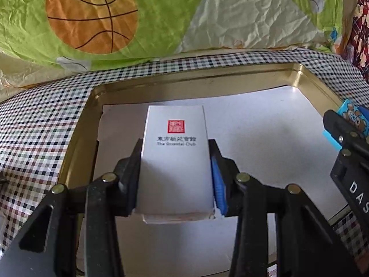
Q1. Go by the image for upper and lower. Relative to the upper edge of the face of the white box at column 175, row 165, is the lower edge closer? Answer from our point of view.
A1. yes

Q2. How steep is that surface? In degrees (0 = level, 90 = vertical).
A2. 9°

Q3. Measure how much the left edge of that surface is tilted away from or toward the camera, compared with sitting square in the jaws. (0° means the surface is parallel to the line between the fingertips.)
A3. 0°

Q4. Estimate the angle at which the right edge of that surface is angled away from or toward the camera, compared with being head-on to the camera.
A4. 1° away from the camera

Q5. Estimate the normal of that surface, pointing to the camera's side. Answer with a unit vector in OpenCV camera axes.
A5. [0.05, -0.54, -0.84]

